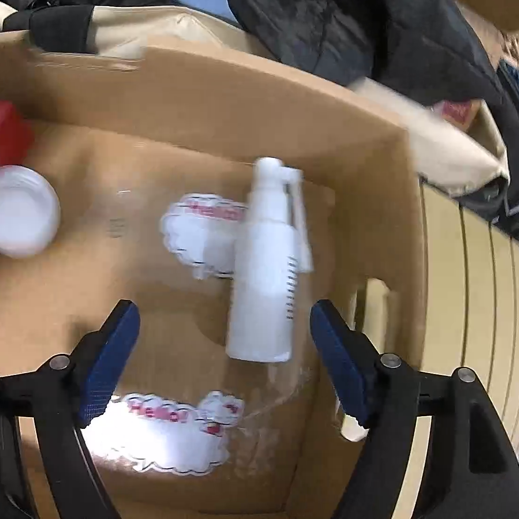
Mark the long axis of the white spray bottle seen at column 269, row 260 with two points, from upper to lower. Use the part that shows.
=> column 281, row 158 and column 253, row 361
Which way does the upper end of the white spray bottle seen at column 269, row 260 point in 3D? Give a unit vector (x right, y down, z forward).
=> x=0.14, y=-0.96, z=0.26
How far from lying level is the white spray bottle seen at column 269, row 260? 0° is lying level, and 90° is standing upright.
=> 2 degrees
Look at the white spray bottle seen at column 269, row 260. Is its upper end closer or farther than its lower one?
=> farther
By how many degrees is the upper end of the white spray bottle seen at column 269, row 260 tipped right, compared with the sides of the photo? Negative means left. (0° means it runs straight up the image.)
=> 8
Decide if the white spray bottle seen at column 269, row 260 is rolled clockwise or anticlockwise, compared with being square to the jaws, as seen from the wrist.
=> clockwise
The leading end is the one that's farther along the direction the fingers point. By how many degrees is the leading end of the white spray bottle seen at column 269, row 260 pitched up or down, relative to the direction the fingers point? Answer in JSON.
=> {"direction": "up", "degrees": 55}
